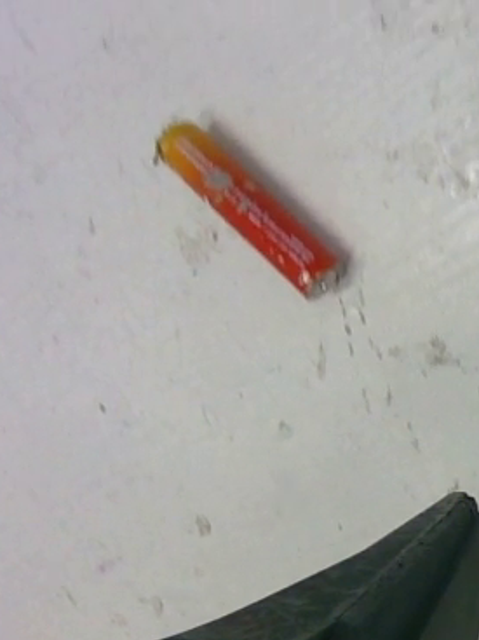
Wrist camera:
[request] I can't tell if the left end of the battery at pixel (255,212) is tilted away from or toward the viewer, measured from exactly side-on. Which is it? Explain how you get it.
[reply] Ends: left (167,128); right (332,287)
Axis, right to left (right, down, forward): (-0.65, -0.68, 0.35)
Result: away from the viewer
